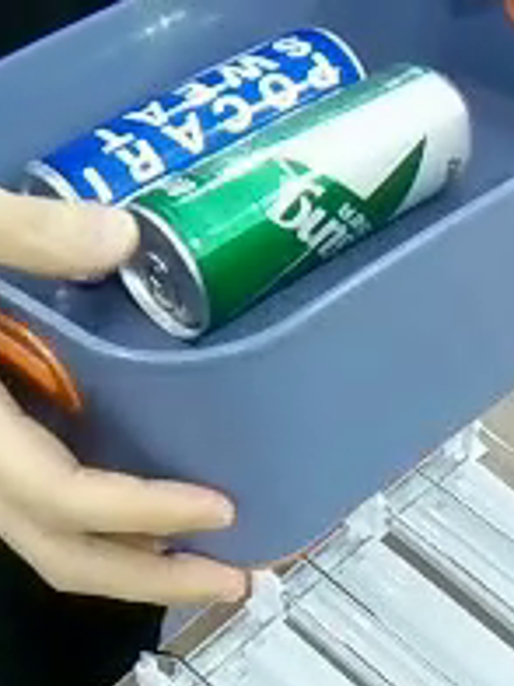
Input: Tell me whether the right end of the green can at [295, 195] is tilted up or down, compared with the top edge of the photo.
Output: up
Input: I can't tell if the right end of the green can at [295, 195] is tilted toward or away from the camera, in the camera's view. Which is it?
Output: away
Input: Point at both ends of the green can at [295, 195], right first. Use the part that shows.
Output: [465, 102] and [129, 296]
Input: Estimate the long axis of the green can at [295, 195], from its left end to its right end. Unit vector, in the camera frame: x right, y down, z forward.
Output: x=0.73, y=-0.50, z=0.46
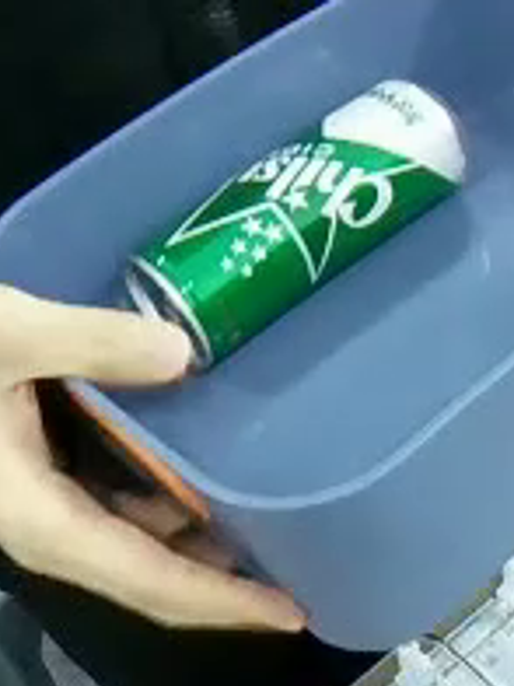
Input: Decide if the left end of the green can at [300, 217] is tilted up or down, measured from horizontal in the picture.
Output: down
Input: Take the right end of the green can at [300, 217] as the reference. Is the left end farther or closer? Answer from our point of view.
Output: closer
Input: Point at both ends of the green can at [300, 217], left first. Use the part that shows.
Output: [157, 330] and [449, 111]
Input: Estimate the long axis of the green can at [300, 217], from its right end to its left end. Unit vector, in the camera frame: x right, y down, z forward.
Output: x=-0.76, y=0.62, z=-0.20
